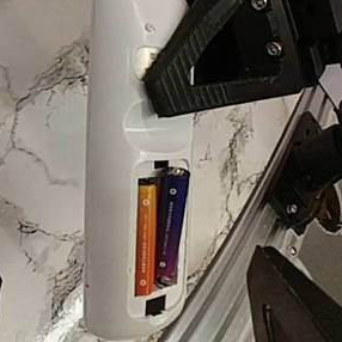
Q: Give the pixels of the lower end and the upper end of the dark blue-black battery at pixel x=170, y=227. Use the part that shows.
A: x=164, y=286 and x=175, y=167
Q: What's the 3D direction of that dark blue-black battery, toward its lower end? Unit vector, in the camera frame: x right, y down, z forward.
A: (-0.07, 0.99, 0.16)
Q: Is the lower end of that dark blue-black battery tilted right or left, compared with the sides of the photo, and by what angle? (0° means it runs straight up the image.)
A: 5° left.
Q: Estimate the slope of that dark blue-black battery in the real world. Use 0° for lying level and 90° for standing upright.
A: 28°.
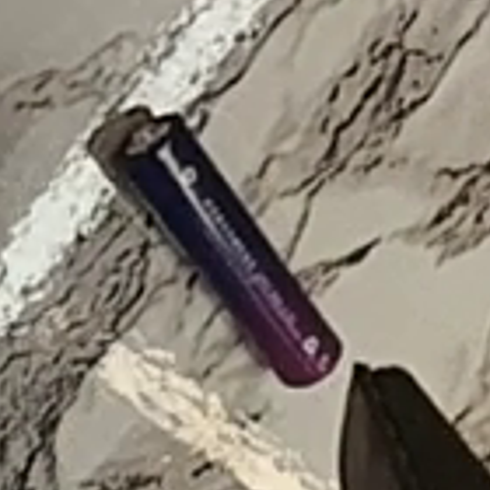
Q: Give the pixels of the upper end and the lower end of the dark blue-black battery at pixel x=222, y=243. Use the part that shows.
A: x=123, y=109 and x=324, y=376
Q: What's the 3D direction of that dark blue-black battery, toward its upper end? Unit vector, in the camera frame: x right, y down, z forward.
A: (-0.55, -0.75, -0.38)
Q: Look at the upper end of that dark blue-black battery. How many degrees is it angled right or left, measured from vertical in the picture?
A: 37° left.
